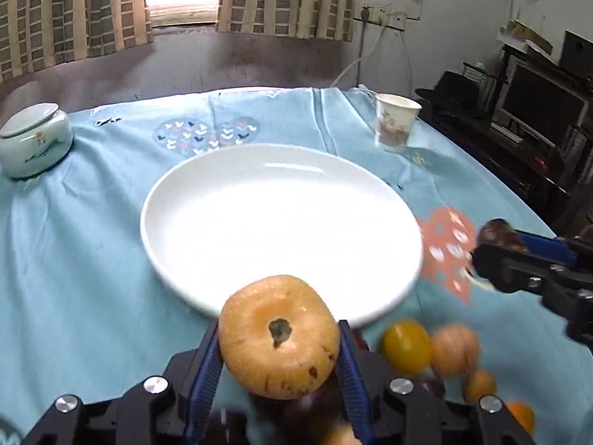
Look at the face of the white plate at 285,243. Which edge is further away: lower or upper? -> upper
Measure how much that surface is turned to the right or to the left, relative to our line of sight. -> 9° right
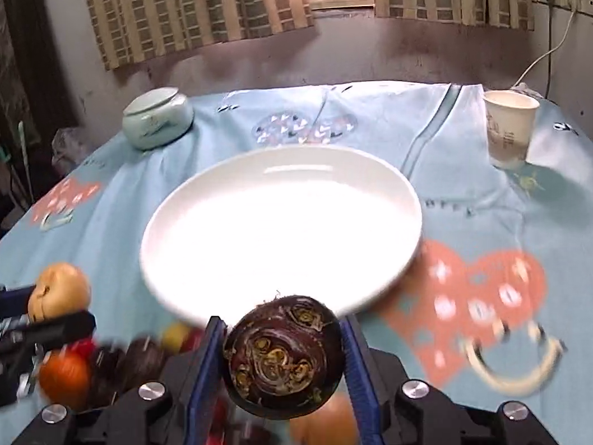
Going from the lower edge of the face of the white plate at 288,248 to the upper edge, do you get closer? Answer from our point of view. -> no
